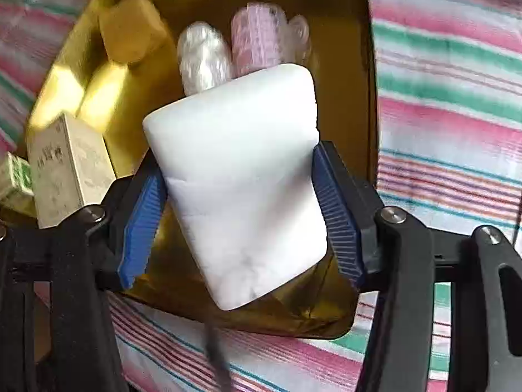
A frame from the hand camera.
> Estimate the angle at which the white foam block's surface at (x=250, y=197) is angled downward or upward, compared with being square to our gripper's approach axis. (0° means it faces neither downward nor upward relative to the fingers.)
5 degrees up.
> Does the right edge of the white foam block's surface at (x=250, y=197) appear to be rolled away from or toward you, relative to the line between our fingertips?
Away.
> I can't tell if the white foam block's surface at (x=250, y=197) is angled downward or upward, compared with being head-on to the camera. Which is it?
Down.
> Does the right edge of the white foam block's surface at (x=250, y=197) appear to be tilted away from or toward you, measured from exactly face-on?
Away.
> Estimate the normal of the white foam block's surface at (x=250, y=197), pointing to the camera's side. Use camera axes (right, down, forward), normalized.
x=0.39, y=0.51, z=-0.77
